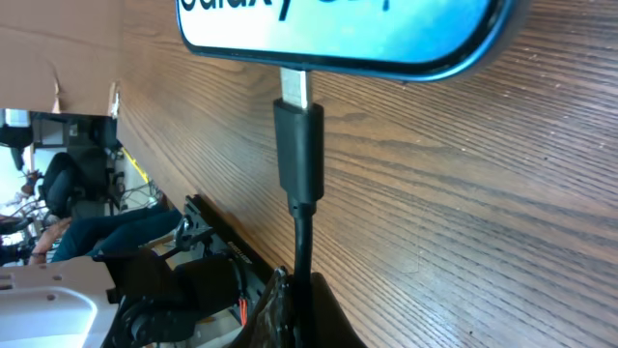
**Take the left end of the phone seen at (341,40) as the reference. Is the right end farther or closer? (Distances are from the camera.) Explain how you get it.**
Ends: right (516,50); left (179,33)
Axis, left to right (right, down, forward): [0.74, 0.30, -0.60]
Result: closer

